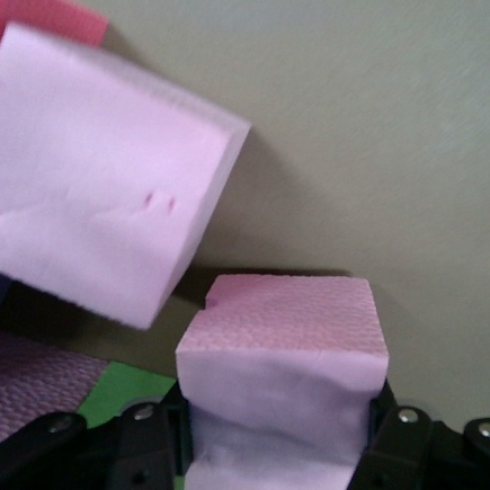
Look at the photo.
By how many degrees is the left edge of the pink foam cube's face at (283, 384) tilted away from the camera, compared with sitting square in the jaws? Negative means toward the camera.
-1
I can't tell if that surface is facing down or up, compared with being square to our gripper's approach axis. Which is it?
down
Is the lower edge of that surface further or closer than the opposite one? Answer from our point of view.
further
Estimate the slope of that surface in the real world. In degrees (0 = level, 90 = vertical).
2 degrees
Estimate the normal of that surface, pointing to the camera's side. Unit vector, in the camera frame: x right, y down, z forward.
(-0.14, 0.27, -0.95)
